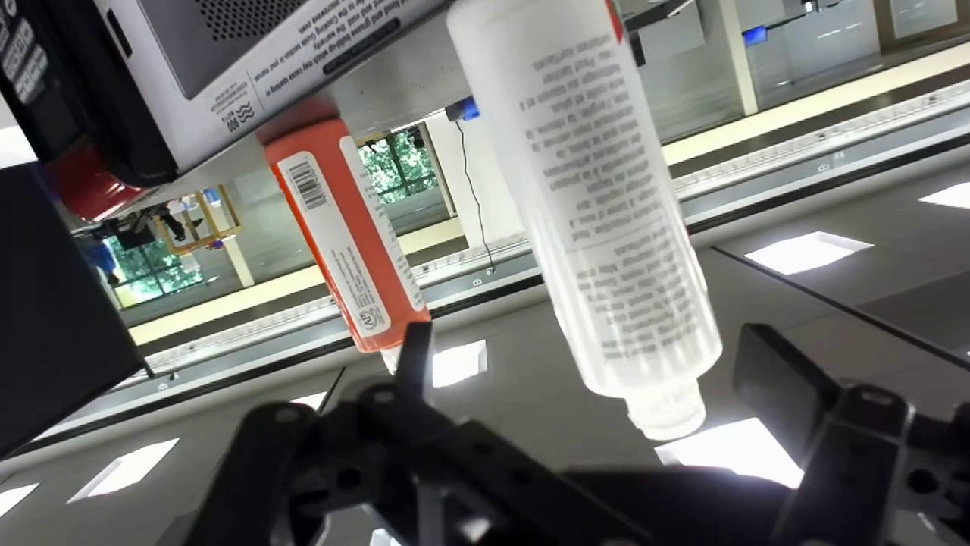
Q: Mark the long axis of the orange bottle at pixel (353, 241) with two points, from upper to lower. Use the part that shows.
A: (297, 129) and (404, 345)
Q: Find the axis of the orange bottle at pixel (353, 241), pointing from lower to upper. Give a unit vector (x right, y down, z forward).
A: [-0.39, -0.89, -0.23]
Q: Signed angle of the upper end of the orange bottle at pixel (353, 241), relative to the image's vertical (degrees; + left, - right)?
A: 26
